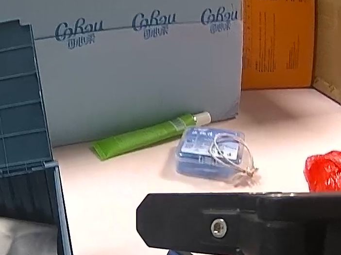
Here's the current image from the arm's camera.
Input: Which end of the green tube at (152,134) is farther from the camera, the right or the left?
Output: Right
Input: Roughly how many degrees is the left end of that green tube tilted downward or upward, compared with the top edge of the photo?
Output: Down by 18 degrees
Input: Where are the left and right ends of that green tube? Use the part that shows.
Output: (93,153) and (210,116)
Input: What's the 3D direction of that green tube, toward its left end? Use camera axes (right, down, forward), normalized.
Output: x=-0.88, y=0.28, z=-0.38
